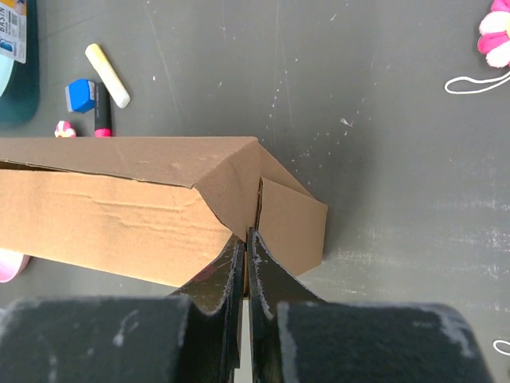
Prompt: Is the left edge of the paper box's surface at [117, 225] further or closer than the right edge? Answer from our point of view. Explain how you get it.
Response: Normal (right, down, forward): (-0.41, -0.10, -0.91)
Result: further

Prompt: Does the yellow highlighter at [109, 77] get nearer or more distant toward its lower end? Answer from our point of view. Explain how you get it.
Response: Ends: lower [126, 106]; upper [89, 45]
Axis, upper to lower (right, down, forward): (0.55, 0.81, -0.22)
Result: nearer

